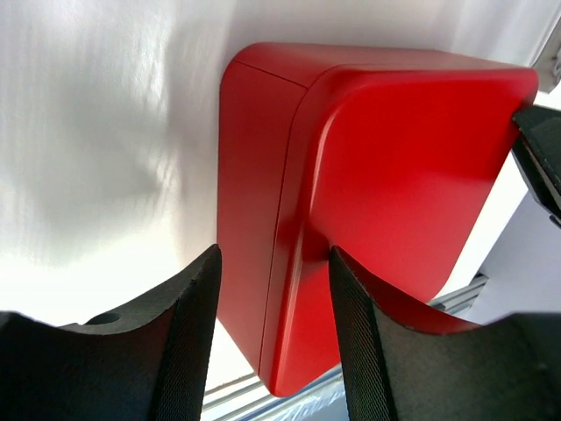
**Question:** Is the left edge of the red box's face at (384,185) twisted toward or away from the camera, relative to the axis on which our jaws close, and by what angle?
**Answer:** 36° toward the camera

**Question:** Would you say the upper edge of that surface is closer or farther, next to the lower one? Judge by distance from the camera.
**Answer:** Closer

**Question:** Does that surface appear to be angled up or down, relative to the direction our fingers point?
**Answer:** Up

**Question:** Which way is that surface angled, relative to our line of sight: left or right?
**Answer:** Right

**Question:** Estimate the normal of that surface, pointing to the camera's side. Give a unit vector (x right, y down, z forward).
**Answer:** x=0.60, y=0.44, z=-0.67

